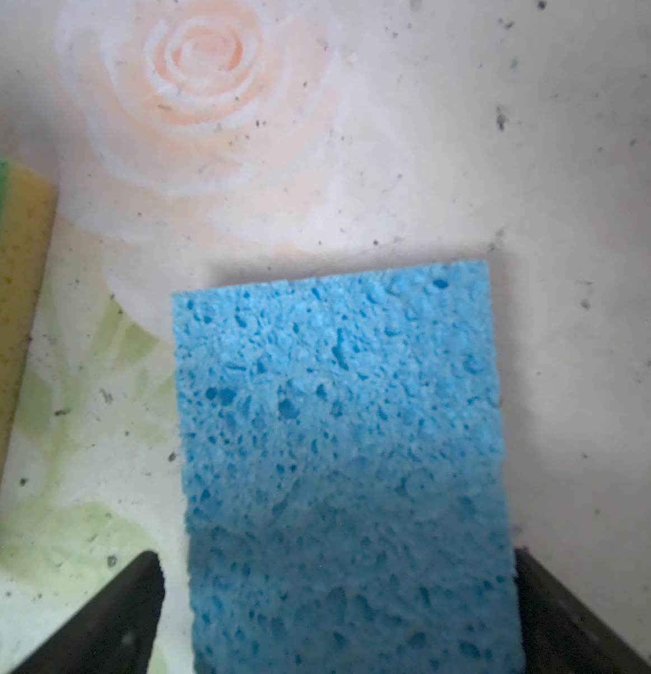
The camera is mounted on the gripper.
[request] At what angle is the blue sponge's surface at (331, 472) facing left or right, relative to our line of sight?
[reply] 4 degrees left
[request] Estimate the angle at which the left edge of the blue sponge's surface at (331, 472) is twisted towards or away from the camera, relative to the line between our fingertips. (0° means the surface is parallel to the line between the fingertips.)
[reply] 5 degrees away from the camera
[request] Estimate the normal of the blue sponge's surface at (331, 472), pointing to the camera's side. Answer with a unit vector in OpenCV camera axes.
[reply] x=-0.09, y=-0.06, z=-0.99
